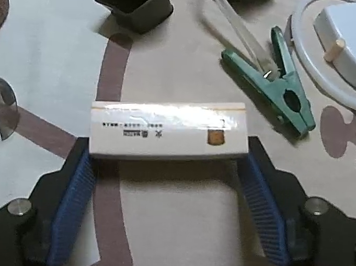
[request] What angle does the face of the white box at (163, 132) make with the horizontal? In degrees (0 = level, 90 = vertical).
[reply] 10°.
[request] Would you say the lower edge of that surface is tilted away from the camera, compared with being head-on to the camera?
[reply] Nope.
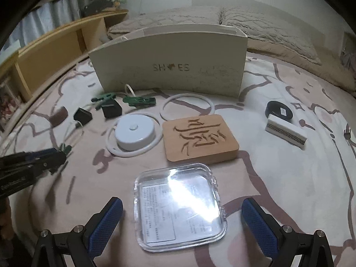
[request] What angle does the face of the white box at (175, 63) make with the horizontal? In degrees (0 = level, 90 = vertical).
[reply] 86°.
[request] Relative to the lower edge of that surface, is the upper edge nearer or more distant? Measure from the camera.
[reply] Nearer.
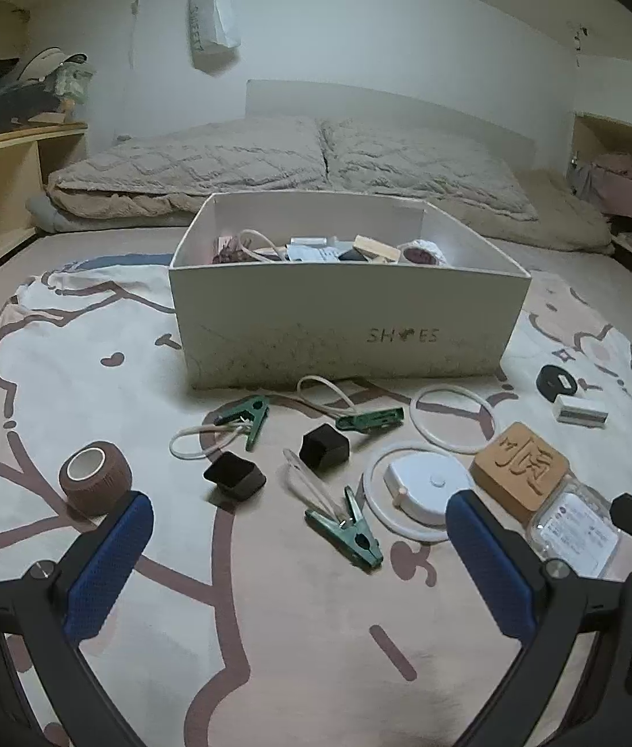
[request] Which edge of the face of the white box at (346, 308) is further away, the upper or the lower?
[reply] The lower edge.
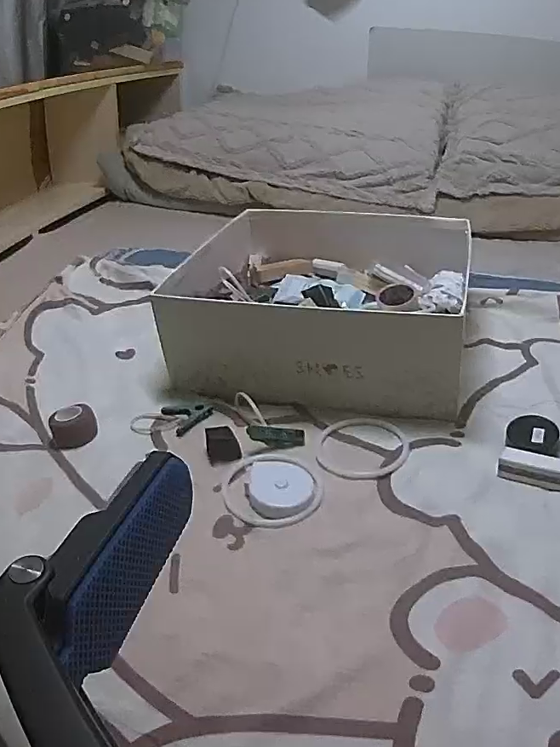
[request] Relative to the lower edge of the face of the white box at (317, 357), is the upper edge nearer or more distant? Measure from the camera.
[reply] Nearer.
